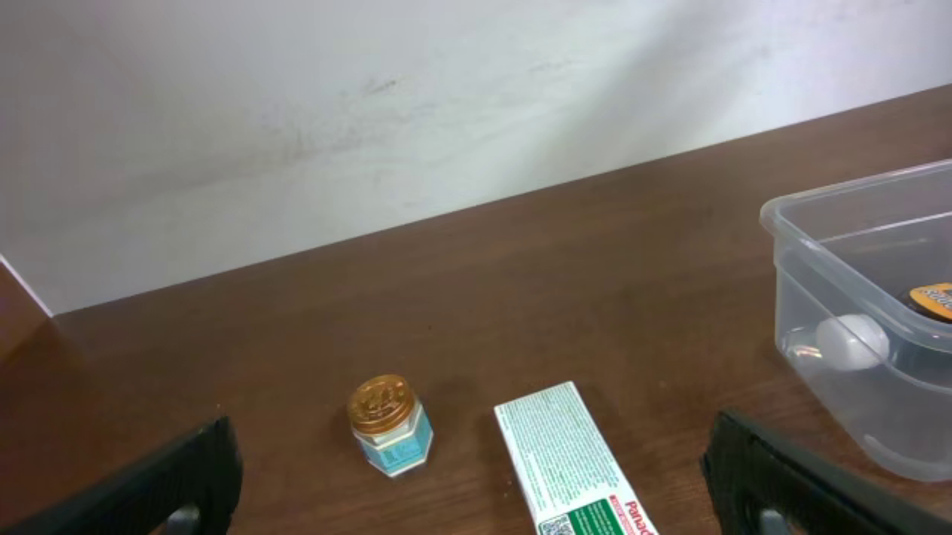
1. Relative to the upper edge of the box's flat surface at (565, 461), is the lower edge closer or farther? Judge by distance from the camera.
closer
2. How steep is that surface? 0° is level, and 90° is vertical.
3°
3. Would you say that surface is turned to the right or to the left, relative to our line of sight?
left
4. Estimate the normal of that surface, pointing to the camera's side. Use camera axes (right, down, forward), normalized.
[-0.24, -0.86, -0.45]
